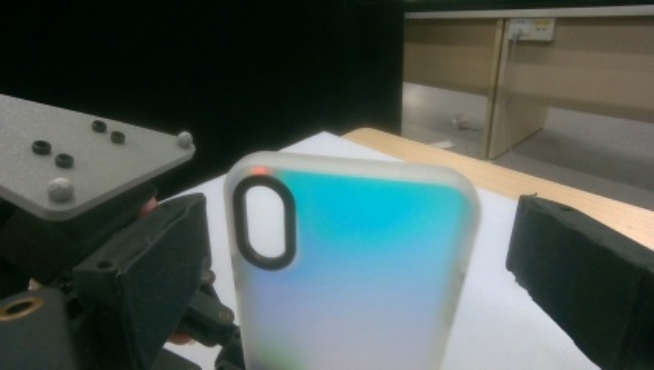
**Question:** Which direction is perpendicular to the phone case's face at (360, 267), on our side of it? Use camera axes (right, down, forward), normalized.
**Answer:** x=-0.18, y=0.42, z=-0.89

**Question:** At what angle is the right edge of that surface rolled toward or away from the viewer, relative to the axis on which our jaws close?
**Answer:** 10 degrees toward.

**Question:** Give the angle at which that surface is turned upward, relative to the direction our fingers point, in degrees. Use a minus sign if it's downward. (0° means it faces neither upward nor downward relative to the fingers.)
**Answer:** -7

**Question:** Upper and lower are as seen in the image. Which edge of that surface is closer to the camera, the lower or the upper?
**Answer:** Upper.

